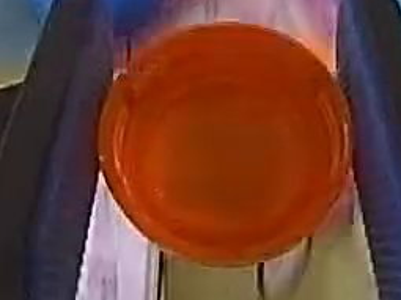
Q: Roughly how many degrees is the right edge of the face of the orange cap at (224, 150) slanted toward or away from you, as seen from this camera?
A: Toward me by 4°.
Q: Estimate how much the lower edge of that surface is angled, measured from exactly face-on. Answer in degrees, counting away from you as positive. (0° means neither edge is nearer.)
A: 6
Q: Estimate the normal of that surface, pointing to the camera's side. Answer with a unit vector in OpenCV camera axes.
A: x=-0.09, y=0.11, z=-0.99
